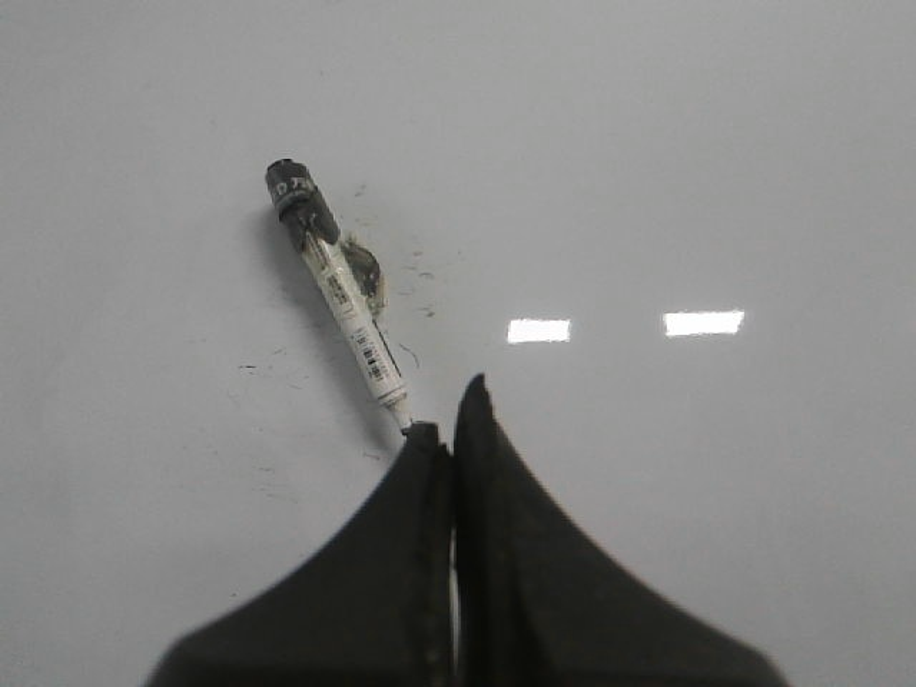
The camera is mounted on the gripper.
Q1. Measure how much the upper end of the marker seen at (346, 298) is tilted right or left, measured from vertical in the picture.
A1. 25 degrees left.

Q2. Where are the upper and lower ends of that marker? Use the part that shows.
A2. (281, 159) and (407, 431)

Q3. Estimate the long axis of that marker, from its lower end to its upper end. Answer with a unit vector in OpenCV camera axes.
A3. (-0.42, -0.91, -0.03)

